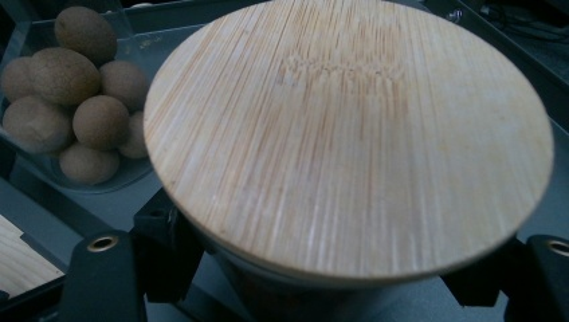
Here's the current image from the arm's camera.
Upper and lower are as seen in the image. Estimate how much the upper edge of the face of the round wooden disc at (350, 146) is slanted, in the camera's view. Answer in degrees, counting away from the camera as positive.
38
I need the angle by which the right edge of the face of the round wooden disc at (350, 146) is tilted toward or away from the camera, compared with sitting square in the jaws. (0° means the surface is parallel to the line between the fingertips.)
0°
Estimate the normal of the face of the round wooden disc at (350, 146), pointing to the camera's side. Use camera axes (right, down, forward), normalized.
[0.01, -0.57, -0.82]
